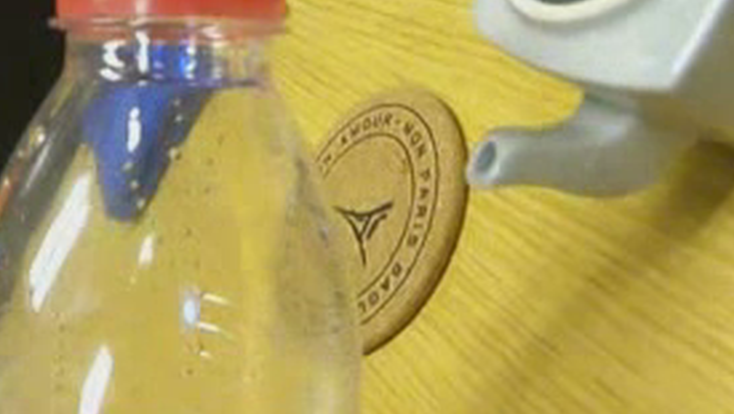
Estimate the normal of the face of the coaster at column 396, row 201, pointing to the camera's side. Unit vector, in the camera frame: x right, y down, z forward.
(-0.77, -0.27, -0.58)
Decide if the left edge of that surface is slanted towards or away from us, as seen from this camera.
Away
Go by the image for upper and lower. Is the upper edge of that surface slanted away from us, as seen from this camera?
Yes
